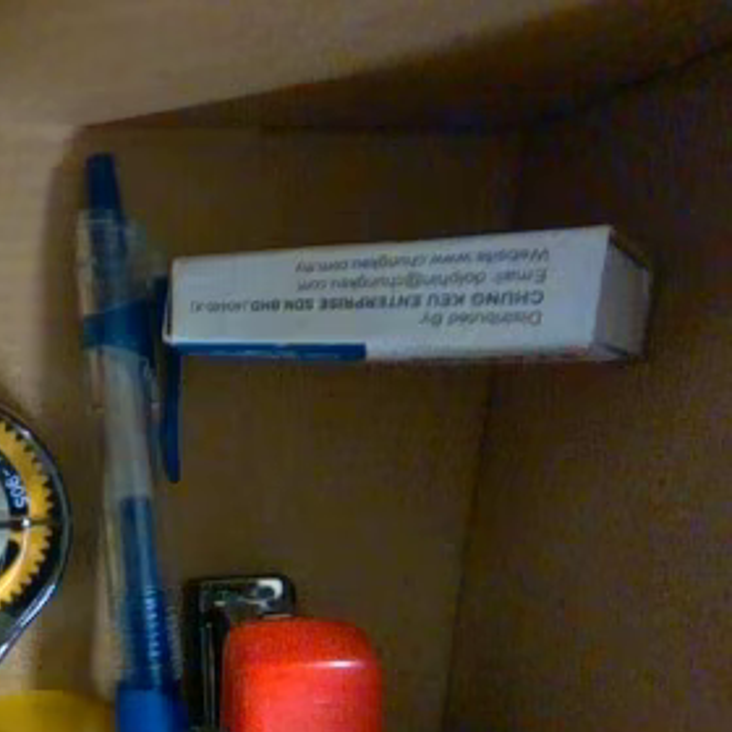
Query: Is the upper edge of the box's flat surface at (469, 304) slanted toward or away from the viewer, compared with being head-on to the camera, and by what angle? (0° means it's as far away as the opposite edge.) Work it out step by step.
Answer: Normal (right, down, forward): x=-0.15, y=-0.11, z=-0.98
Result: 9 deg away
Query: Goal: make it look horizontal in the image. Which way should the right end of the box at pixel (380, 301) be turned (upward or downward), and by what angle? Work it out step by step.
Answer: Ends: right (650, 295); left (167, 306)
Result: turn it 1 deg down
